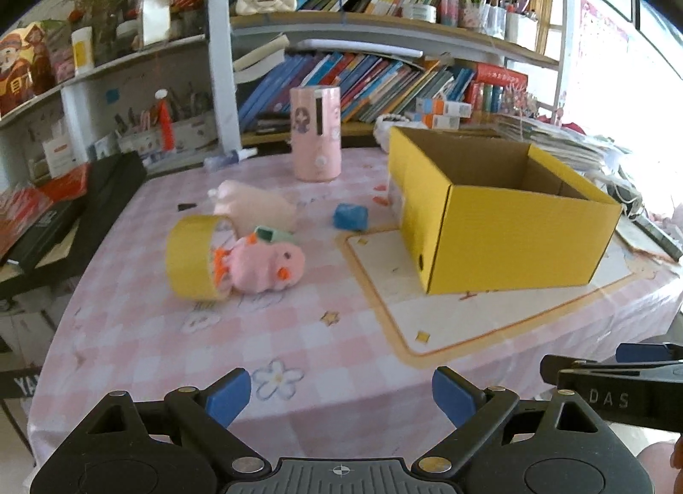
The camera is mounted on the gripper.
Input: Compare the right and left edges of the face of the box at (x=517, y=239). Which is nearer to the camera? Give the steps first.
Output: Normal (right, down, forward): x=0.07, y=0.57, z=-0.82
Result: the left edge
